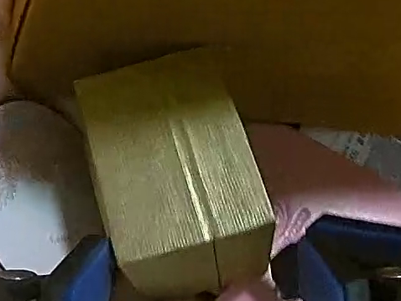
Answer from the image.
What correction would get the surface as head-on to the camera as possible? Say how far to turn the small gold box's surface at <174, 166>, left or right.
turn it right by 5°
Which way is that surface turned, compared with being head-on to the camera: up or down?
up
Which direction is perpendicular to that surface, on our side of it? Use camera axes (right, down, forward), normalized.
[-0.04, -0.51, -0.86]
